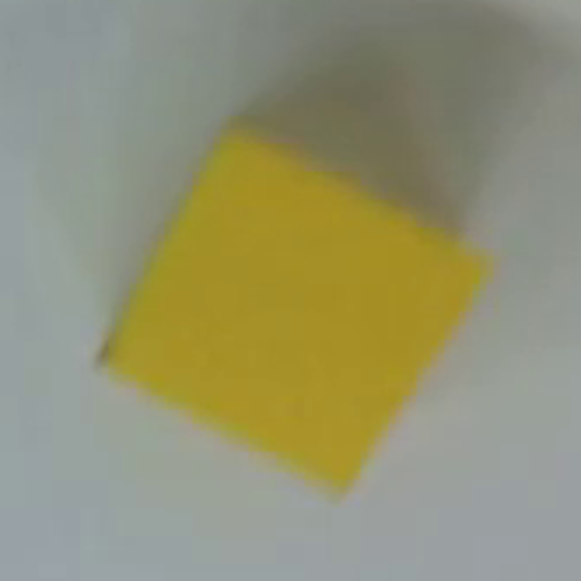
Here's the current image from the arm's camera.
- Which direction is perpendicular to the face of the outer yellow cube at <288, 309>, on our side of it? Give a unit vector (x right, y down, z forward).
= [0.04, 0.09, -0.99]
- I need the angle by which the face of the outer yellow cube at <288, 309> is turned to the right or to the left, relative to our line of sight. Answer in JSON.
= {"direction": "right", "degrees": 2}
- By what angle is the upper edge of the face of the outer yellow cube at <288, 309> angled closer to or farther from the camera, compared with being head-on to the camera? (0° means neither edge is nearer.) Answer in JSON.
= {"direction": "closer", "degrees": 6}
